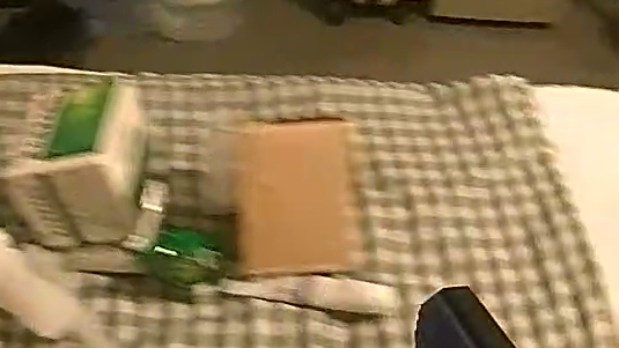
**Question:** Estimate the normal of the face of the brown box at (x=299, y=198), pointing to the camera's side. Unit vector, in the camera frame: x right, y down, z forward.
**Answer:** [0.11, 0.27, -0.96]

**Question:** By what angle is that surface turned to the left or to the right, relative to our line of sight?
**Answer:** Right by 6 degrees.

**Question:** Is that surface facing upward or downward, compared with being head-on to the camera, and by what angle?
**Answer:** Down by 18 degrees.

